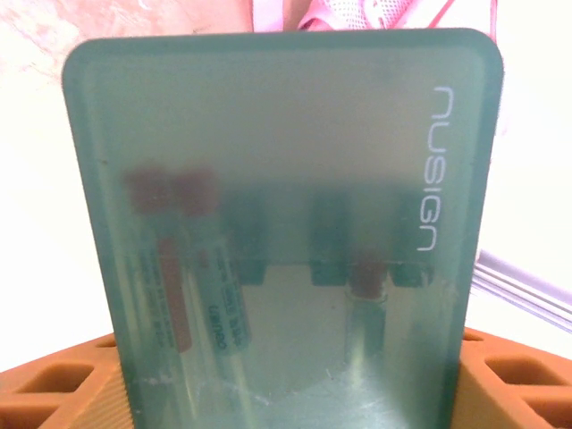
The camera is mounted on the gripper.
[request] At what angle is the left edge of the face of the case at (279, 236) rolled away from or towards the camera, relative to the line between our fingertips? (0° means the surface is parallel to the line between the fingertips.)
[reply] Away by 1°
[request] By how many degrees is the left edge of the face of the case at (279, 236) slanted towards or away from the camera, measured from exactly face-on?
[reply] Away by 2°
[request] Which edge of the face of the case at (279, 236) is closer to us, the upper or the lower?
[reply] Upper
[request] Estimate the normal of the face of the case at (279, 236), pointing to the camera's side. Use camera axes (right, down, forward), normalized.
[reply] x=-0.02, y=0.24, z=-0.97
